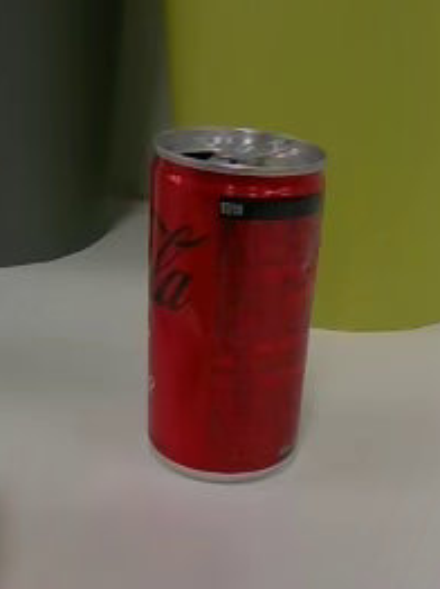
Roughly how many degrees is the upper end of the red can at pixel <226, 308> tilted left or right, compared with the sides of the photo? Right by 2 degrees.
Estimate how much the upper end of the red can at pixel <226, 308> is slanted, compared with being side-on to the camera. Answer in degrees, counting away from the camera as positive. -24
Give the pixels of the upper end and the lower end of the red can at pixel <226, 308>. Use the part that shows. <234, 129> and <220, 477>
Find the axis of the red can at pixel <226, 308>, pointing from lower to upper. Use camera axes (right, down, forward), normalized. (0.04, -0.92, -0.38)
